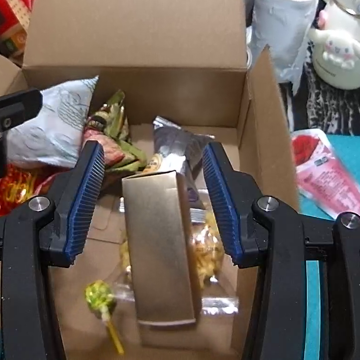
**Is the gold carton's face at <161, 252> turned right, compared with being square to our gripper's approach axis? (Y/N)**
N

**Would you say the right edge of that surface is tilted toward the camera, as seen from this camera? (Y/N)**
Y

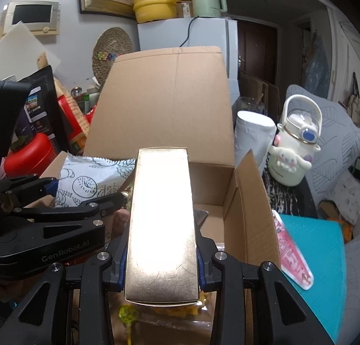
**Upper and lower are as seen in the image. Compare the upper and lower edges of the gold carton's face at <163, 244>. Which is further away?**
Upper.

